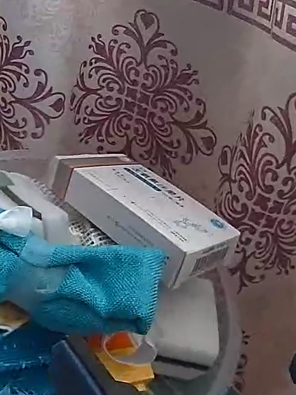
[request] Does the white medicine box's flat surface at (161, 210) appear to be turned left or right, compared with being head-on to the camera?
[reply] right
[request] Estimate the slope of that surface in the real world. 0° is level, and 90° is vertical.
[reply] 12 degrees
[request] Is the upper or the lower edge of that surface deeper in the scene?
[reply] the upper edge
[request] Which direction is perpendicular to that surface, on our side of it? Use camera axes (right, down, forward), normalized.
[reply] x=0.33, y=-0.87, z=-0.36
